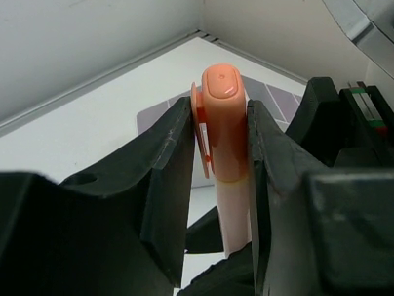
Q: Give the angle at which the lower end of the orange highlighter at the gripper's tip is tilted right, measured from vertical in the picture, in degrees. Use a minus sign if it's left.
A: 9
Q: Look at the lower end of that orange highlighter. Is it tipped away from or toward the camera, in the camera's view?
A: away
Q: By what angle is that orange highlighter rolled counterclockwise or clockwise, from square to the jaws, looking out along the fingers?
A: 5° counterclockwise
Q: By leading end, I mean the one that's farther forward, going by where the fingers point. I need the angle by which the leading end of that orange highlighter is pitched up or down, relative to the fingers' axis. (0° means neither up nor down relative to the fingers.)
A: 73° up
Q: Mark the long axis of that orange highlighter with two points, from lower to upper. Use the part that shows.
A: 241,254 and 211,65
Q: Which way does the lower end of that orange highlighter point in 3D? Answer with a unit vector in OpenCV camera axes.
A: (0.16, 0.70, 0.69)
